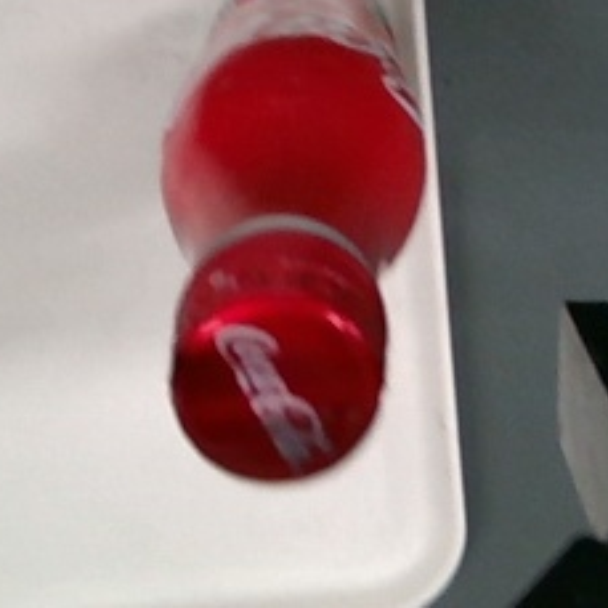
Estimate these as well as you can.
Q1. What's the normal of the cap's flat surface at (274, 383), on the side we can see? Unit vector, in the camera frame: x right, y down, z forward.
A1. x=-0.07, y=0.38, z=-0.92

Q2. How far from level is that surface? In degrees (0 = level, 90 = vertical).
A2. 7°

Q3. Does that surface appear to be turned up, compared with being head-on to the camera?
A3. no

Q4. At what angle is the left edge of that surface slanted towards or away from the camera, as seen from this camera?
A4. 6° away

